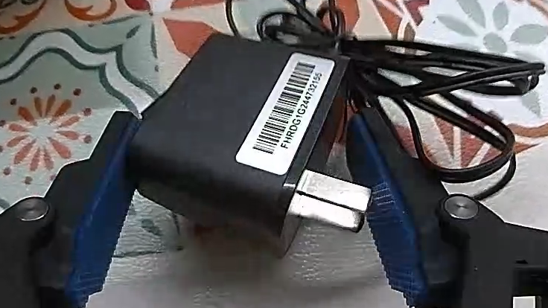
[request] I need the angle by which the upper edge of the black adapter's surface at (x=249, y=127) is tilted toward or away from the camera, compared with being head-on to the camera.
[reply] away by 32 degrees
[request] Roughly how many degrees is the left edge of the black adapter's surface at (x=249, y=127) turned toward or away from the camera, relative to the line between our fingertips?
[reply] away by 4 degrees
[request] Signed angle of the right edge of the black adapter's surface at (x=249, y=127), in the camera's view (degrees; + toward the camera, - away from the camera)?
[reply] 4
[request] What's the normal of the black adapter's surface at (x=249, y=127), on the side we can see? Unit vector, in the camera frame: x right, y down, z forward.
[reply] (-0.02, -0.49, -0.87)
